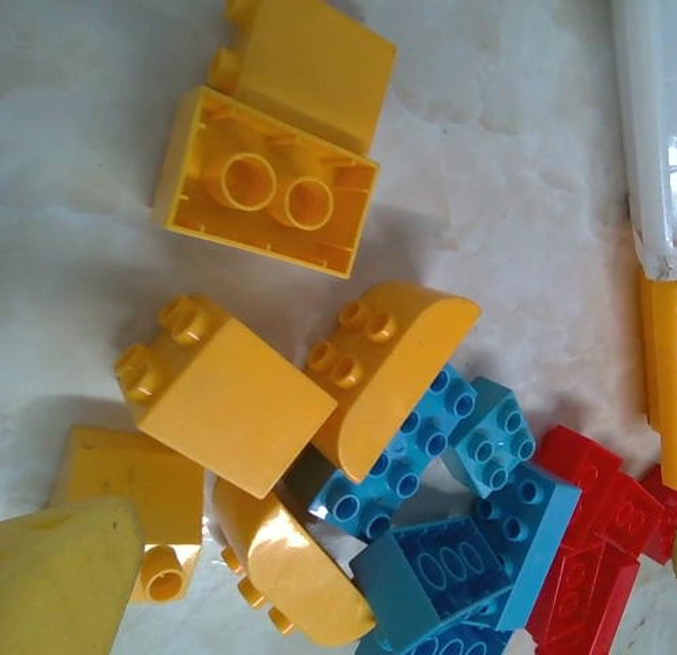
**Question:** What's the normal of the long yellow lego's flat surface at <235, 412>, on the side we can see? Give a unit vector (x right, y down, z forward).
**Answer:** x=0.45, y=0.23, z=-0.86

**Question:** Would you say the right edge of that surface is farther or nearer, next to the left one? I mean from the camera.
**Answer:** Farther.

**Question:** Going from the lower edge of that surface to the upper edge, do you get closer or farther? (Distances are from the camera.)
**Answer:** Closer.

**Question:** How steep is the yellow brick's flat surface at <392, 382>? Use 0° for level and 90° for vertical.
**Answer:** 1°.

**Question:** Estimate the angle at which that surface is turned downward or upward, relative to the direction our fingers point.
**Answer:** 9° up.

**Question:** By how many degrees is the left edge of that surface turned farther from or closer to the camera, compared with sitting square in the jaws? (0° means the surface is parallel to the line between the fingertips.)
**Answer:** 35° closer.

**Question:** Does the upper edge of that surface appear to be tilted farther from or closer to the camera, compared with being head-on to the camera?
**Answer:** Closer.

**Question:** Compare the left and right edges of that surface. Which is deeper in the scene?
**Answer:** Right.

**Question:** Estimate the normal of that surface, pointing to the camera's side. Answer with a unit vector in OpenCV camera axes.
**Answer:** x=0.47, y=0.23, z=-0.85

